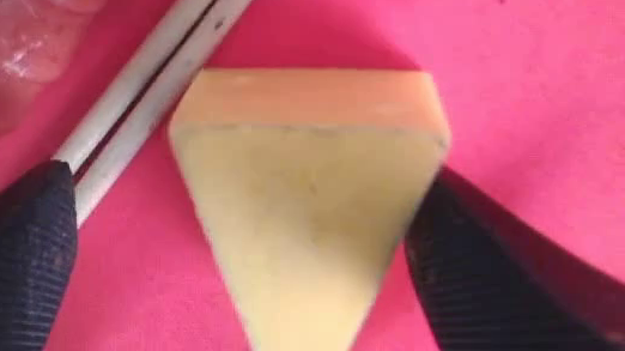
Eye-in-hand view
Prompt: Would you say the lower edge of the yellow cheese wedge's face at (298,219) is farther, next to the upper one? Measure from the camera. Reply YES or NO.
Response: YES

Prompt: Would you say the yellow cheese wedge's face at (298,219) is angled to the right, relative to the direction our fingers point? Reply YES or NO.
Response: NO

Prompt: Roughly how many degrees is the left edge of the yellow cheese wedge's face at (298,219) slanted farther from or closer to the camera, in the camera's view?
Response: 5 degrees farther from the camera

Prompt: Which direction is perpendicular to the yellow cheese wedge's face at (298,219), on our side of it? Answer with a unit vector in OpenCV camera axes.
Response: (-0.05, 0.53, -0.84)

